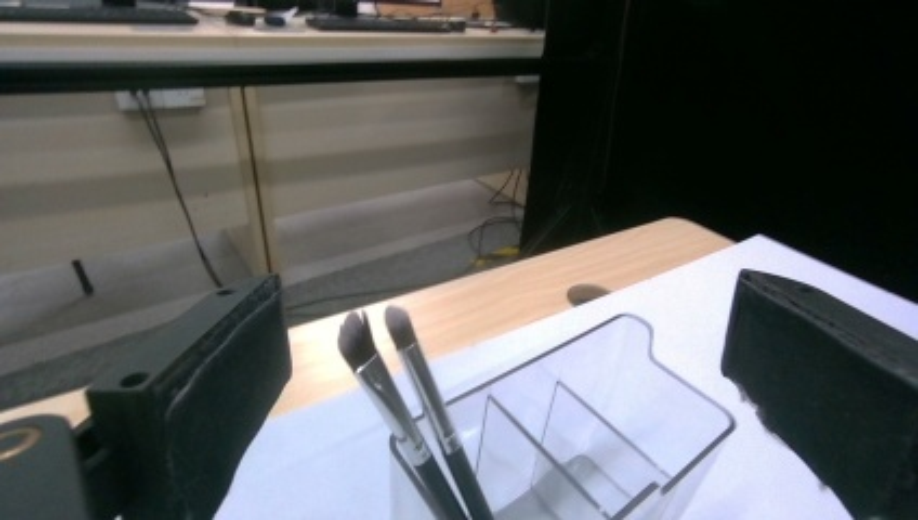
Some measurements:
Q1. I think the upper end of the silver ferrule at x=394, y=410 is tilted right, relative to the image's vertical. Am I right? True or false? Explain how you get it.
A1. Ends: upper x=366, y=361; lower x=422, y=462
Result: False

